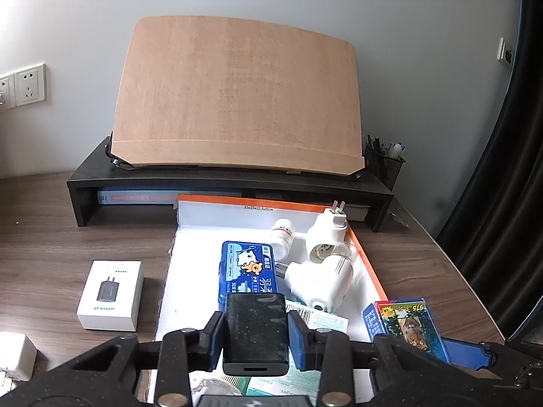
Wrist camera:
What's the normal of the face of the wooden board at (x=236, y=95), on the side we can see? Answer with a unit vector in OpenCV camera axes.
(0.26, -0.05, -0.97)
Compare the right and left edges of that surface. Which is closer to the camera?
the left edge
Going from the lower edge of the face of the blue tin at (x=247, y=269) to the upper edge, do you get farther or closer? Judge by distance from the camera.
farther
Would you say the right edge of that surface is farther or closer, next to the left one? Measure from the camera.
farther
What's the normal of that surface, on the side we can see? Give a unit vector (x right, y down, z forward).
(0.16, -0.86, -0.49)
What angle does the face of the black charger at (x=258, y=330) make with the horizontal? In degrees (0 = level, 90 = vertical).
9°
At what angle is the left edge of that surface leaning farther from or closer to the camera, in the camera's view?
0°
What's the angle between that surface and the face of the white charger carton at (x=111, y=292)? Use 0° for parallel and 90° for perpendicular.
9°
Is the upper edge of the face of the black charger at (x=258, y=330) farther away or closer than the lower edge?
farther away
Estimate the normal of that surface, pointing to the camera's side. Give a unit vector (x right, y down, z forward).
(0.04, -0.82, -0.57)
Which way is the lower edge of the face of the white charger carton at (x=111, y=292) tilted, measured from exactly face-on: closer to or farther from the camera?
closer to the camera
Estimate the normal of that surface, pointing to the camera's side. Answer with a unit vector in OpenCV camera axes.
(0.17, -0.85, -0.50)
